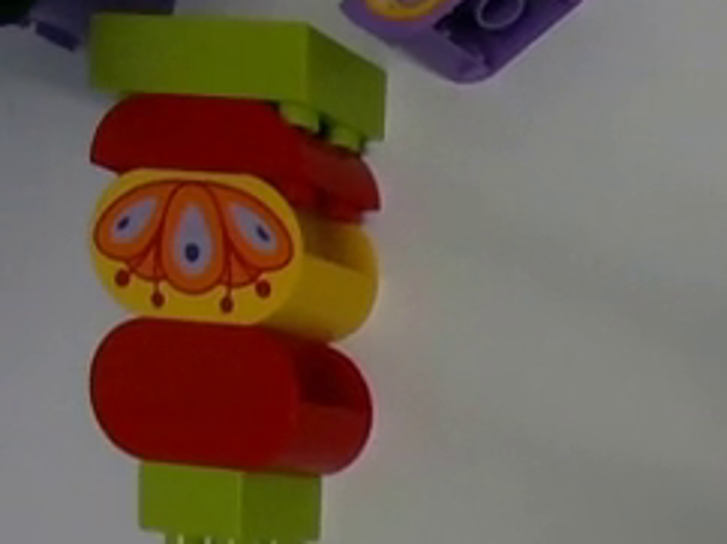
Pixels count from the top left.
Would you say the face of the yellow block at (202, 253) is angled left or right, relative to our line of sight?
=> Left
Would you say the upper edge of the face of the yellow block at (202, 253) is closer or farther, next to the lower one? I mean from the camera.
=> Farther
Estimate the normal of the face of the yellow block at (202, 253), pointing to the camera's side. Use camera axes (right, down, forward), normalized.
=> [-0.58, -0.18, -0.79]
